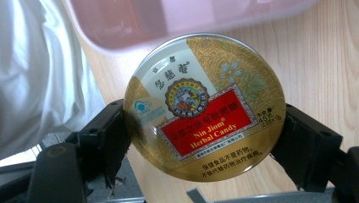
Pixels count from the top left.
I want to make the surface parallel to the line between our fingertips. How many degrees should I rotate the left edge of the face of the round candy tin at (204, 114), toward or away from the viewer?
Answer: turn it toward the viewer by 5 degrees
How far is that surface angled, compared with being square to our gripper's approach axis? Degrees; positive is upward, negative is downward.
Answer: 1
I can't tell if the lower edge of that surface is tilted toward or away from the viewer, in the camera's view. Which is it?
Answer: away
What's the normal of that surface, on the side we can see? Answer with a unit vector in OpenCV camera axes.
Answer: (-0.07, 0.30, -0.95)
